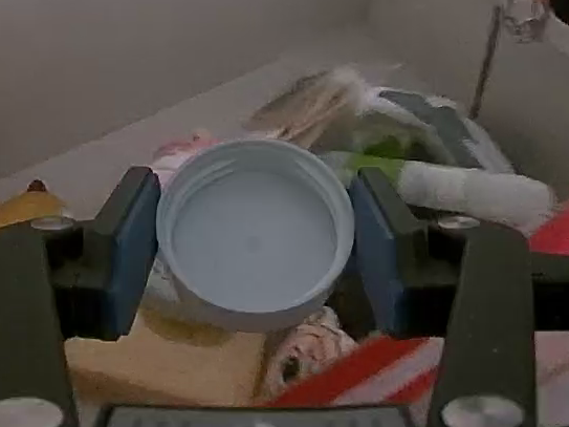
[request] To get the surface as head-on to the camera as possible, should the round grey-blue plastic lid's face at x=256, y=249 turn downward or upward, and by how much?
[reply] Turn it 18° down
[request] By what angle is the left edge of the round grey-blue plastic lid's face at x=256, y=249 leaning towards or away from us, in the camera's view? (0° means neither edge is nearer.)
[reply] 5° towards
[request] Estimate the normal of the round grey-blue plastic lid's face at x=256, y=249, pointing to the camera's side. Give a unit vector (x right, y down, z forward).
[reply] x=0.12, y=-0.35, z=-0.93
